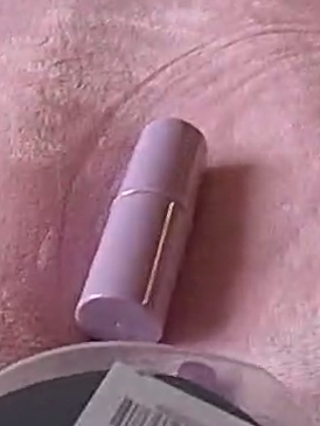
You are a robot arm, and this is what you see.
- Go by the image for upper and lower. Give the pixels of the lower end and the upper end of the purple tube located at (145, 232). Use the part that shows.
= (111, 344) and (180, 119)
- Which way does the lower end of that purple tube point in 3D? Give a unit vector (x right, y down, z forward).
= [-0.20, 0.68, -0.70]
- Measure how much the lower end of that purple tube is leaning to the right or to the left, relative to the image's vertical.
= 17 degrees to the left
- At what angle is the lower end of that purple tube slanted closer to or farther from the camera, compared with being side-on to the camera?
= 44 degrees closer to the camera
